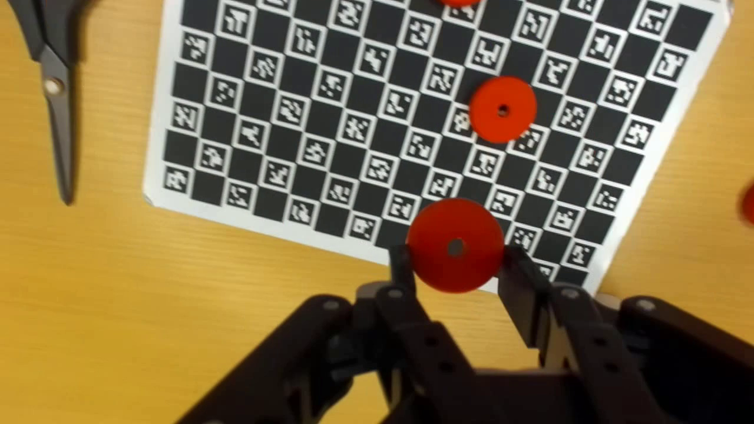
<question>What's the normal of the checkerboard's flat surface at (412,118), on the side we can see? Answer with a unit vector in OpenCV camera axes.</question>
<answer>(-0.03, 0.31, -0.95)</answer>
